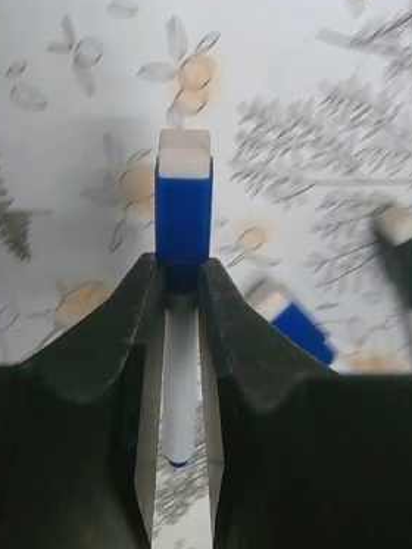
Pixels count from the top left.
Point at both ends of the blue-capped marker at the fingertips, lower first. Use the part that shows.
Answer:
(180,465) and (182,130)
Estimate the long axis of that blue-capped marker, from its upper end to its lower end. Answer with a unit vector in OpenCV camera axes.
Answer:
(-0.03, 0.76, 0.65)
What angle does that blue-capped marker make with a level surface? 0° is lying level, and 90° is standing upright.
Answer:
13°
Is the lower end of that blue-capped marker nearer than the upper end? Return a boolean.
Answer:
false
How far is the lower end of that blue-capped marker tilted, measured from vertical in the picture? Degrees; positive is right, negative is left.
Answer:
0
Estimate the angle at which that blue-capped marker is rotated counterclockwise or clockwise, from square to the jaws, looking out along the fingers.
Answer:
0°
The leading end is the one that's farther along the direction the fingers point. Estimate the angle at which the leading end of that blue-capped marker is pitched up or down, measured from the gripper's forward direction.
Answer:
up by 73°
